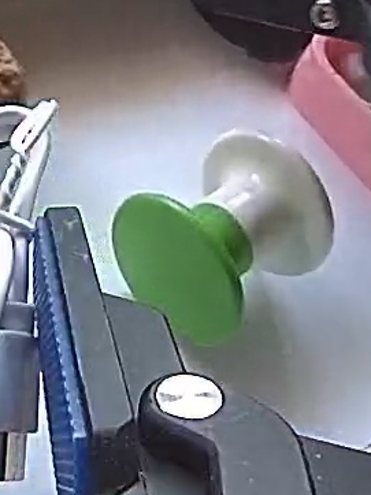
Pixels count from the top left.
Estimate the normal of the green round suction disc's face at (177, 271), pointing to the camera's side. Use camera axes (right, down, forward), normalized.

(-0.59, 0.52, -0.62)

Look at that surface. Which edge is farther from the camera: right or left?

the left edge

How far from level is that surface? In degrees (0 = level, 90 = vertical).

86°

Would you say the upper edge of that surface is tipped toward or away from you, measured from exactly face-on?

toward me

